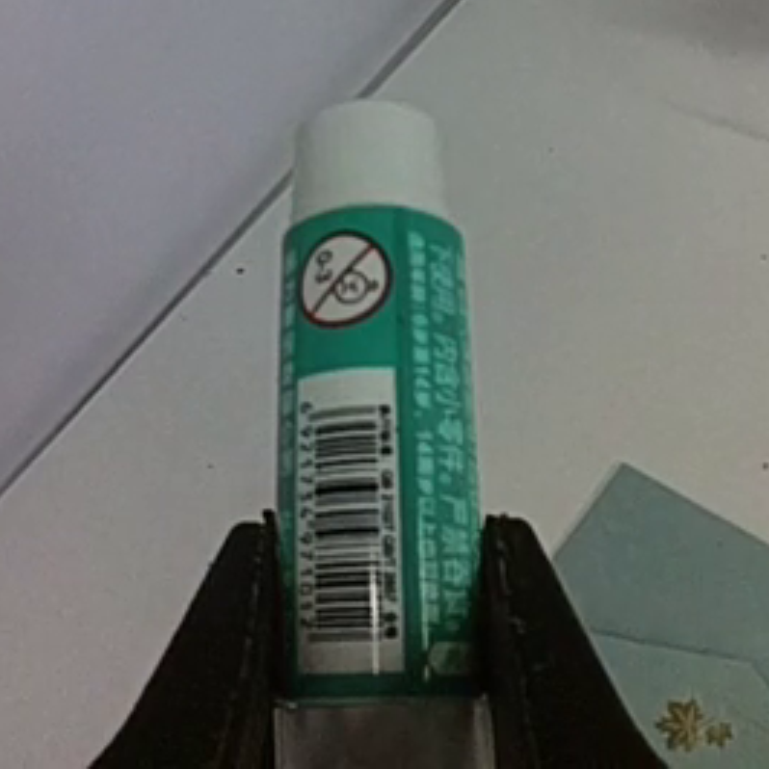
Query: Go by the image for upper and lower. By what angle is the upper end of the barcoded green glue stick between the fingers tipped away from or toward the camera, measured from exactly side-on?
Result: 18 degrees away from the camera.
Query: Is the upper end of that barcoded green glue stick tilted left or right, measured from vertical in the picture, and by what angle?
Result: 1 degree left.
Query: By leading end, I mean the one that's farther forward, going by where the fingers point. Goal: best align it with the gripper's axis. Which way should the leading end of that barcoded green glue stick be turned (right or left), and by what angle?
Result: Turn it 2 degrees right.
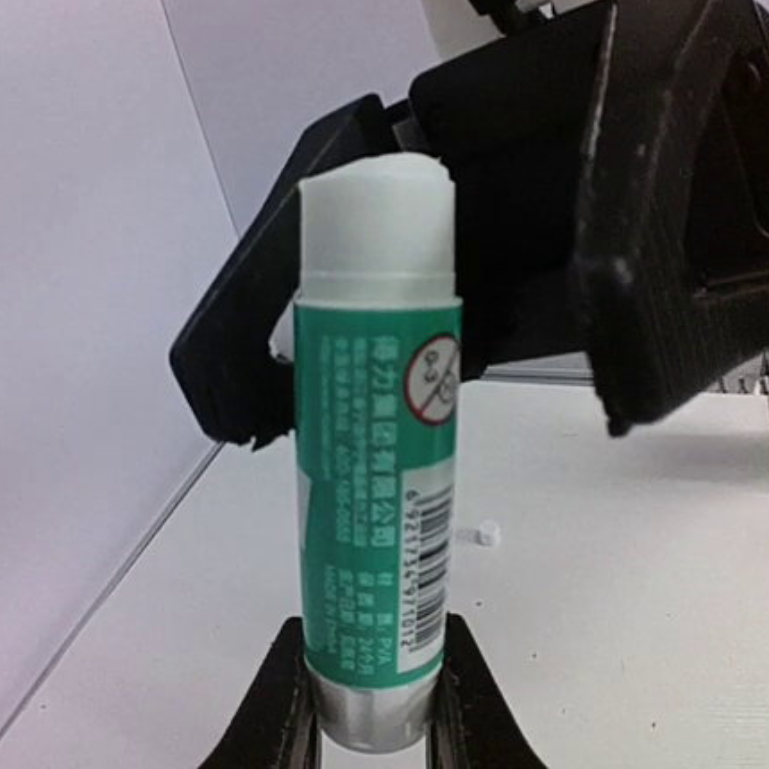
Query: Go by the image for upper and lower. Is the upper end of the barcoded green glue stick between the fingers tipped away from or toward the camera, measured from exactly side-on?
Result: Toward the camera.
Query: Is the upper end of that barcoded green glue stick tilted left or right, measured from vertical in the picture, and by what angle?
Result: 1 degree right.
